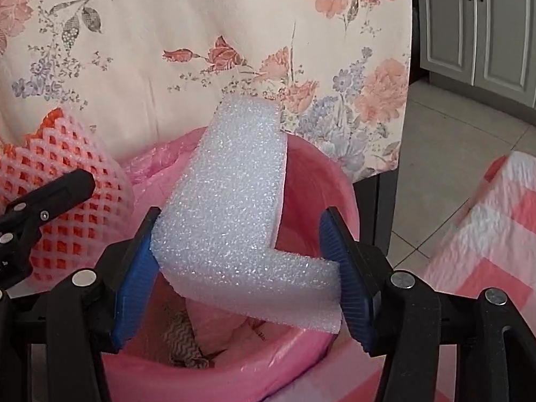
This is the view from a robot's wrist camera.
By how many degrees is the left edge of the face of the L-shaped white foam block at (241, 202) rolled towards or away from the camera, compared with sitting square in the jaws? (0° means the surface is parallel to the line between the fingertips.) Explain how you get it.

Normal (right, down, forward): x=0.02, y=-0.58, z=-0.82
Line between the fingertips: x=1.00, y=-0.01, z=0.08
Result: away by 2 degrees

